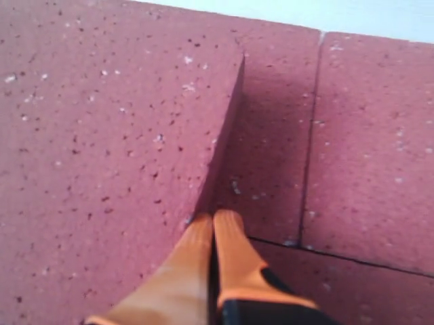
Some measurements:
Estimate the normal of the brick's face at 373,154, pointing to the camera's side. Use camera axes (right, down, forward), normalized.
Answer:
(-0.08, -0.26, -0.96)
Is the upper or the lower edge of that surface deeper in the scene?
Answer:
Upper.
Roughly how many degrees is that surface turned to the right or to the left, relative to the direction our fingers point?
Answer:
Left by 8 deg.
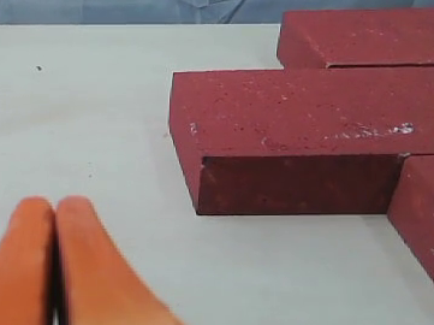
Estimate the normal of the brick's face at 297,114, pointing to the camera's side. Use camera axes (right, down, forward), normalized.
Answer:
(0.12, -0.81, -0.58)
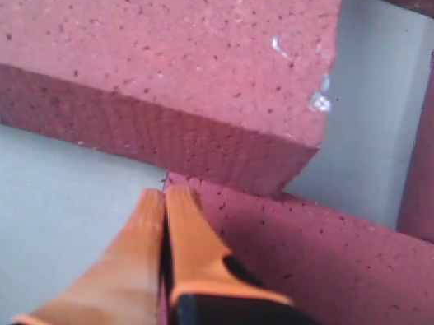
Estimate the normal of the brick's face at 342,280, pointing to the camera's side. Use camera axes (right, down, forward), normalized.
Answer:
(0.19, -0.04, -0.98)
